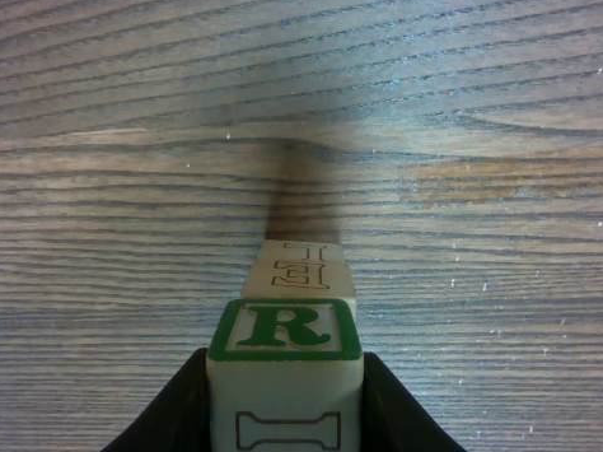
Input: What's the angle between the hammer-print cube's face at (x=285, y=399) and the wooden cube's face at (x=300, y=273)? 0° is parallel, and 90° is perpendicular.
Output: 84°
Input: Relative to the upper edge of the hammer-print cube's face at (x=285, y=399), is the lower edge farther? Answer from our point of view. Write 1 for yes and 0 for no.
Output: 1
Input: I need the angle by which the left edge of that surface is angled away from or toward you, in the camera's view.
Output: Away from me by 2°
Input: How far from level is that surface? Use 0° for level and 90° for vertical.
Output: 7°
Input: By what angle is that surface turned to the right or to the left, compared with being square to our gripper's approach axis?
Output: 0°
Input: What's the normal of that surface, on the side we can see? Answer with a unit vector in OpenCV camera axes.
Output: (0.01, 0.11, -0.99)
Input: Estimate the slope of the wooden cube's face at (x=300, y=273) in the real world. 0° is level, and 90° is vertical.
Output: 89°
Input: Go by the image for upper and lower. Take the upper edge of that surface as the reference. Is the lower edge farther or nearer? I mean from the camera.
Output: Nearer
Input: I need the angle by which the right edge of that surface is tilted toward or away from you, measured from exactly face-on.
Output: Away from me by 5°
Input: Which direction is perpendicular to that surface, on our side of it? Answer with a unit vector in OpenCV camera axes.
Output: (0.03, -0.98, -0.20)
